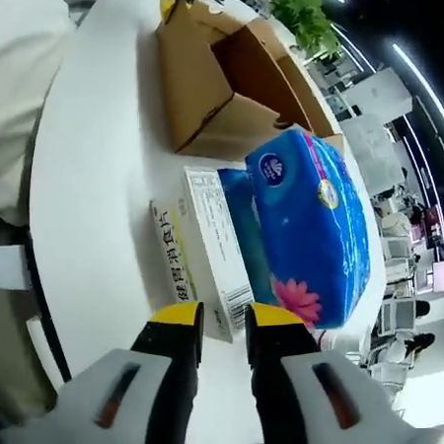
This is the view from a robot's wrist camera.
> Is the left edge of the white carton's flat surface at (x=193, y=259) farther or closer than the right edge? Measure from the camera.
farther
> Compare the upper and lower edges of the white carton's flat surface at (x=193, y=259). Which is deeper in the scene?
the lower edge
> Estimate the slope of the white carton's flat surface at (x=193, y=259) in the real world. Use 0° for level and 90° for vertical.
88°
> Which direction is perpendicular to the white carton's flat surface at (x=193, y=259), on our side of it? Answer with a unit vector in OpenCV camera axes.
[-0.72, 0.13, -0.68]
